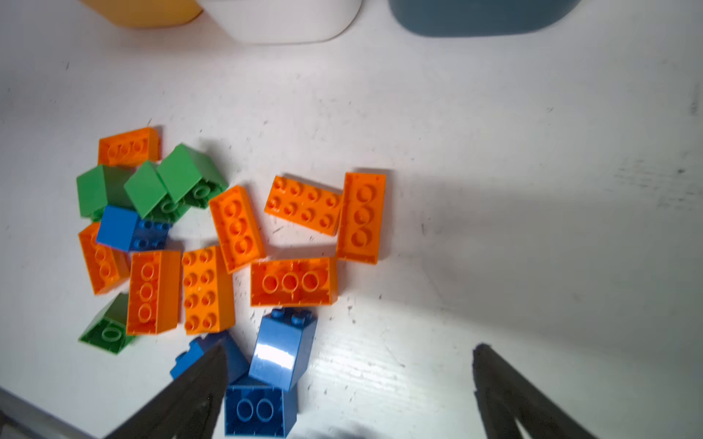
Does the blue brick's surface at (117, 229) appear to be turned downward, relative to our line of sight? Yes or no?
no
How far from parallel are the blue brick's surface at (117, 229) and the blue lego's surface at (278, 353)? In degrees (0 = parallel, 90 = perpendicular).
1°
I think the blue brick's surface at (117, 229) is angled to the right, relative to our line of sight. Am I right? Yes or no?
no
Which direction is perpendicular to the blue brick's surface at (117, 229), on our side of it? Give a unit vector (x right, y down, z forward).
[-0.19, -0.12, -0.97]
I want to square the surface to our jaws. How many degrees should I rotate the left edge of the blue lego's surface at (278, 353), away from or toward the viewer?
turn it toward the viewer by 13°
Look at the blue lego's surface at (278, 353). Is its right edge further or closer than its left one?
closer
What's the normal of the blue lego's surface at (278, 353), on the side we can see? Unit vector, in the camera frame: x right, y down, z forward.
[-0.20, -0.12, -0.97]
